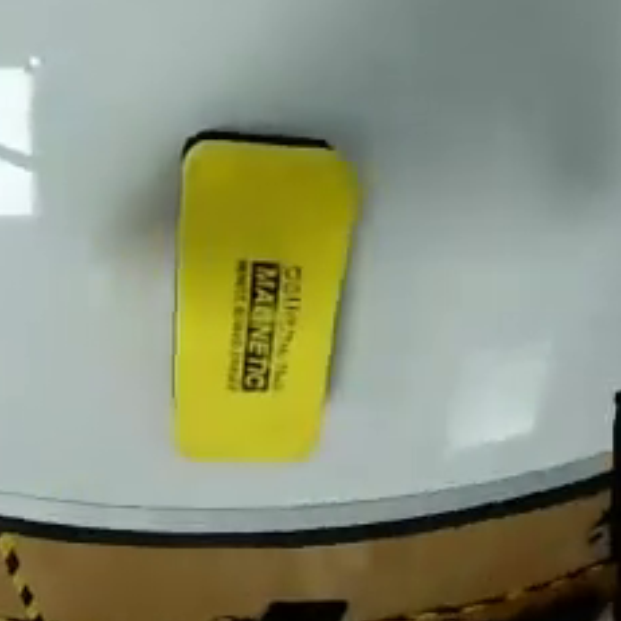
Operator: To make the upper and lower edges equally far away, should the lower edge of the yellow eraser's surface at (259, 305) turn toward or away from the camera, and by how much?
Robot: Turn it 26° toward the camera
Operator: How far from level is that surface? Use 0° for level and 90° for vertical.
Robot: 1°
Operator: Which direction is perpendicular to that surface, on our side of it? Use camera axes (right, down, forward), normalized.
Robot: [0.19, 0.45, -0.87]
